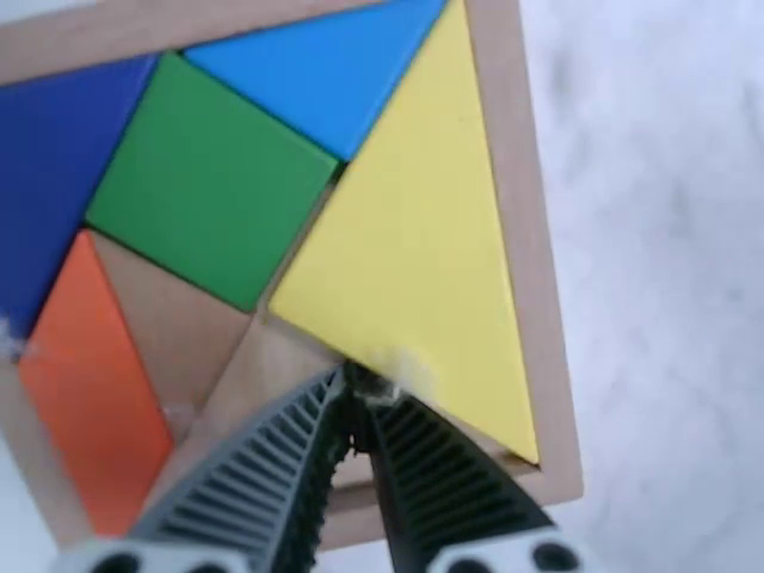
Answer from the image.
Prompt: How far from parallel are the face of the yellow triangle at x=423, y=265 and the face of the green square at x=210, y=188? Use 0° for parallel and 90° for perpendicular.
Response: 0 degrees

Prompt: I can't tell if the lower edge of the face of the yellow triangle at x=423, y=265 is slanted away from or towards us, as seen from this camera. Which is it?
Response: away

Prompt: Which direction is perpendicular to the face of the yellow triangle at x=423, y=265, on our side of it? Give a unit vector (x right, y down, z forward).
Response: x=0.04, y=0.28, z=-0.96

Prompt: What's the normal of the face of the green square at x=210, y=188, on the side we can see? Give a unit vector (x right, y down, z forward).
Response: x=0.04, y=0.28, z=-0.96

